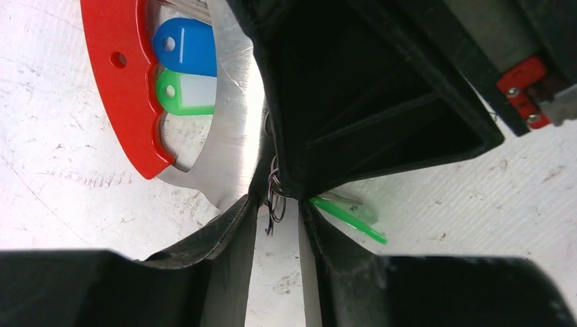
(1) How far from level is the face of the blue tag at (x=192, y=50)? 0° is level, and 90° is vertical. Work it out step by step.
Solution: Normal (right, down, forward): x=-0.02, y=0.32, z=-0.95
Up: x=-0.09, y=0.40, z=-0.91
Result: 6 degrees
